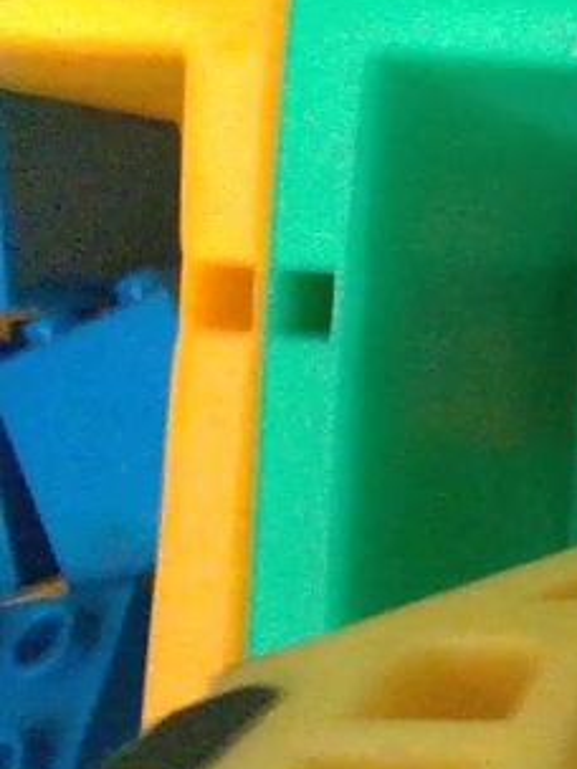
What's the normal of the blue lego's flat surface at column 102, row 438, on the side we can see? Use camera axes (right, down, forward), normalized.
x=-0.52, y=0.10, z=-0.85
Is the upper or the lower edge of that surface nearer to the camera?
The upper edge.
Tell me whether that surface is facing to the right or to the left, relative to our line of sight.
To the left.
